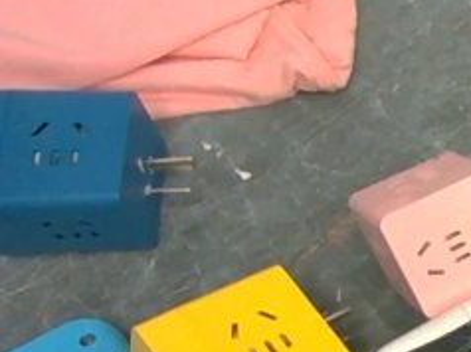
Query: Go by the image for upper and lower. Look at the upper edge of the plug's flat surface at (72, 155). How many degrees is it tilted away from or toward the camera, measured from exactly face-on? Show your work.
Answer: Normal (right, down, forward): (-0.18, -0.43, -0.88)
Result: Away by 28°.
